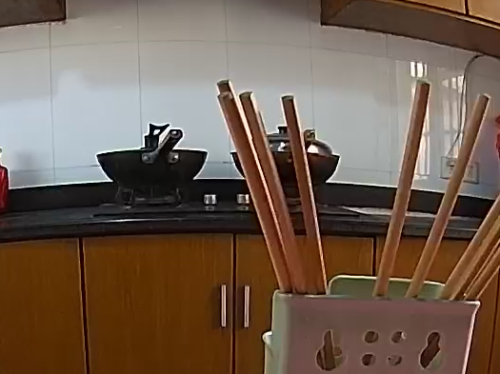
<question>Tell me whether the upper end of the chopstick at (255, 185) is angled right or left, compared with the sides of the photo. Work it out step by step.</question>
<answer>Ends: upper (220, 80); lower (286, 292)
Result: left</answer>
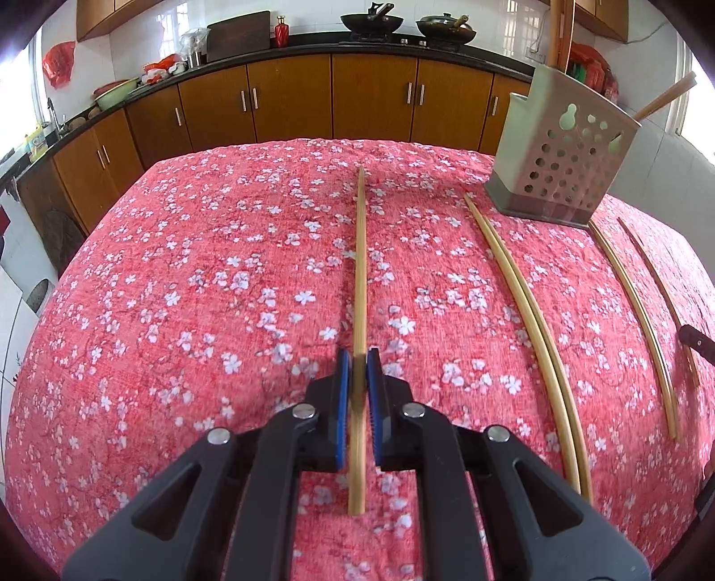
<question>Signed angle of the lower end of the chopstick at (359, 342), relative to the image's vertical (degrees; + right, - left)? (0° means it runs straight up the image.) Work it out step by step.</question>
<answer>Ends: lower (355, 515); upper (361, 166)
Result: -1</answer>
